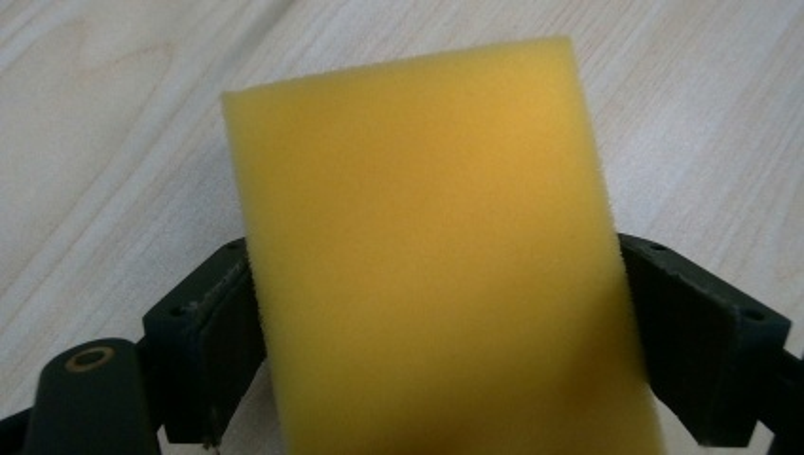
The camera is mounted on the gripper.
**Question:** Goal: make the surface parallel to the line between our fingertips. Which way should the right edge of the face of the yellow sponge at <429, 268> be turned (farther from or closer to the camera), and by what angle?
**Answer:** turn it 4 degrees closer to the camera

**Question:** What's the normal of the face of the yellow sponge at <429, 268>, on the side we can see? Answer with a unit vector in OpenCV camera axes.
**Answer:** (0.07, -0.06, -1.00)

